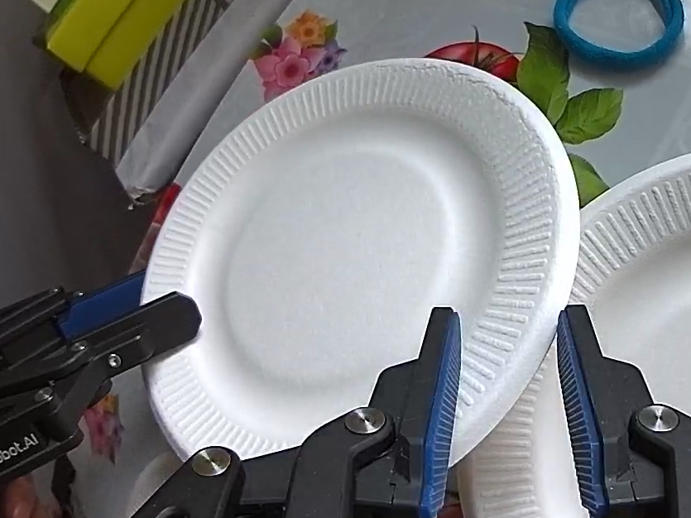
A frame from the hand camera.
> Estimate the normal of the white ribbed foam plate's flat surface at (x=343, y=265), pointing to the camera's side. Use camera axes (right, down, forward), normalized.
[-0.53, -0.29, -0.80]
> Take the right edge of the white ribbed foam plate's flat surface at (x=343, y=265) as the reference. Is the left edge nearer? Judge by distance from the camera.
no
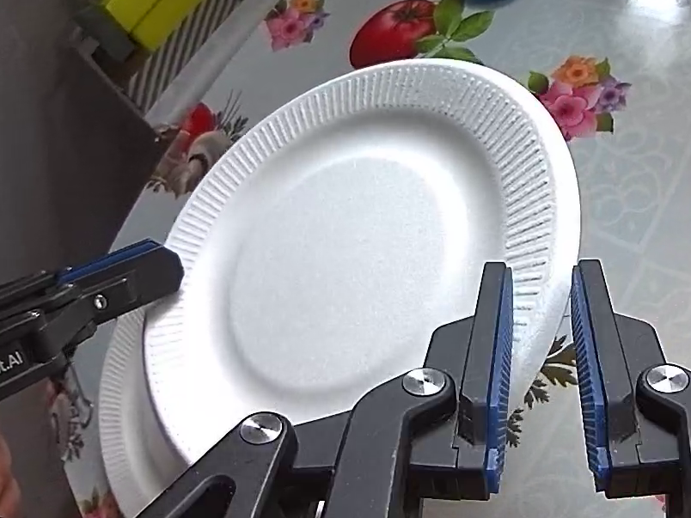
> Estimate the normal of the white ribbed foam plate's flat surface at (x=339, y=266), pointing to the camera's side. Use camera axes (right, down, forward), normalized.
[-0.56, -0.36, -0.74]
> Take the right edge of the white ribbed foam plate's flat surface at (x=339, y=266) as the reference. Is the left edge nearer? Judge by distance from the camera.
no
